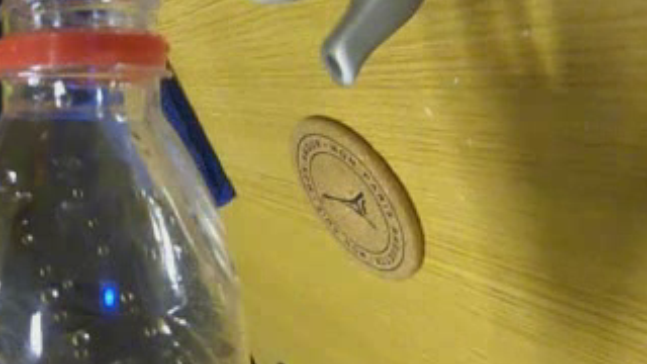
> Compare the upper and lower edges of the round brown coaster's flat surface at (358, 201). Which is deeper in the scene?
The lower edge
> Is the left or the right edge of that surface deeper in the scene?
The left edge
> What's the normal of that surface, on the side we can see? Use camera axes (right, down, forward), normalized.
(-0.80, 0.46, -0.38)
